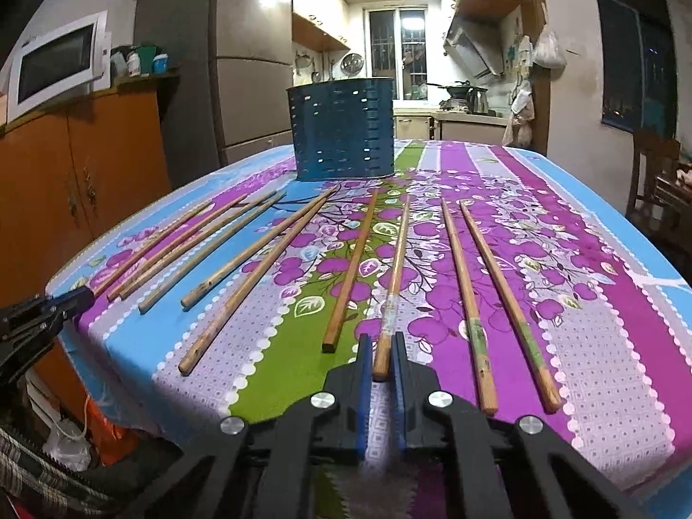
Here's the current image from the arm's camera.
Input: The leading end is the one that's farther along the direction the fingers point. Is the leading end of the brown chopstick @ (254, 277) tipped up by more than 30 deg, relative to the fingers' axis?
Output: No.
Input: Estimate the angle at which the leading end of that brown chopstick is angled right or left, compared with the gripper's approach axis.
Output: Right by 9 deg.
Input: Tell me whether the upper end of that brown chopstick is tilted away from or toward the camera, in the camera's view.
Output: Away from the camera.
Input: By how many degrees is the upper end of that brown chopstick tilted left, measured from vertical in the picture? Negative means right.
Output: -39
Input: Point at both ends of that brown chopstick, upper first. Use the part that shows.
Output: (336, 186) and (182, 374)
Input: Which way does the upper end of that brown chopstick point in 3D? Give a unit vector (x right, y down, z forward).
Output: x=0.24, y=-0.51, z=0.83
